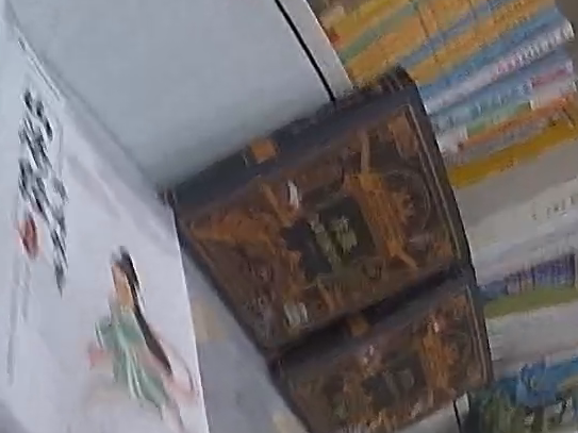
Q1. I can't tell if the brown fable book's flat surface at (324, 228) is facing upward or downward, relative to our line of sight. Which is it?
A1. down

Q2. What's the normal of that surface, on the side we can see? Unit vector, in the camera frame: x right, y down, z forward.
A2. x=0.23, y=0.58, z=-0.78

